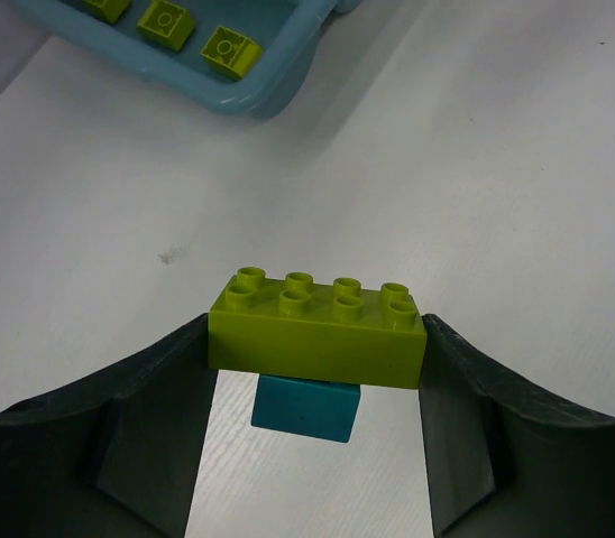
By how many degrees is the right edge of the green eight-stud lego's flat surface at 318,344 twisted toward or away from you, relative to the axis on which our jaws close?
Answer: 1° toward me.
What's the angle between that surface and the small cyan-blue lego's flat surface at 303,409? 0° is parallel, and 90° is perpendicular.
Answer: 1°.
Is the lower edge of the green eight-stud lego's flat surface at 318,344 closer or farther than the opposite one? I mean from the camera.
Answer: Farther.
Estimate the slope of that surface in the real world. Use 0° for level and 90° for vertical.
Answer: 35°.
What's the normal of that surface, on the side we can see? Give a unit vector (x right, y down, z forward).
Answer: x=-0.06, y=0.32, z=-0.94
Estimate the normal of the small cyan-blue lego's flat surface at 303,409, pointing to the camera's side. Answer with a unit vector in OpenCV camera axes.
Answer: x=-0.07, y=0.34, z=-0.94
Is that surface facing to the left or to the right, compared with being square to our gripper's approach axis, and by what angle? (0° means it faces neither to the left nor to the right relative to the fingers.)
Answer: 1° to the left.
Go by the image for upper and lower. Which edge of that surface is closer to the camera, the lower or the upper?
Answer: The upper edge.
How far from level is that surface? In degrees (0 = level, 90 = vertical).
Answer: 35°.
